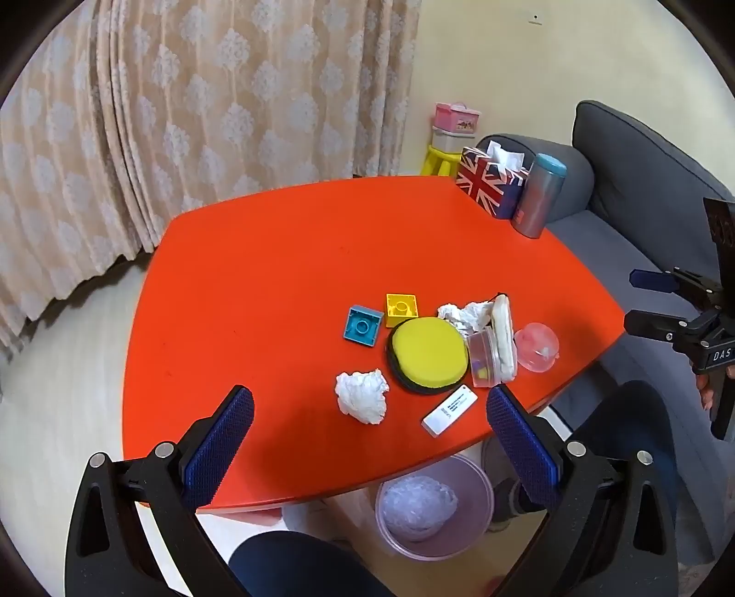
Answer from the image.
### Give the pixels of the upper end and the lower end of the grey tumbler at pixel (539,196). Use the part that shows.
(552,156) and (523,234)

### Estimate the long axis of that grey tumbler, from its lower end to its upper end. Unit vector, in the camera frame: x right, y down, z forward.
[0.06, -0.70, -0.71]

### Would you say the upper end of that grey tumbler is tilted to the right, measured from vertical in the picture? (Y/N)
Y

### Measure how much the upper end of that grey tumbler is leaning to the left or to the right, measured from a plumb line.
1° left.

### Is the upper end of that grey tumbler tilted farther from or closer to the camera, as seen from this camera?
Closer.

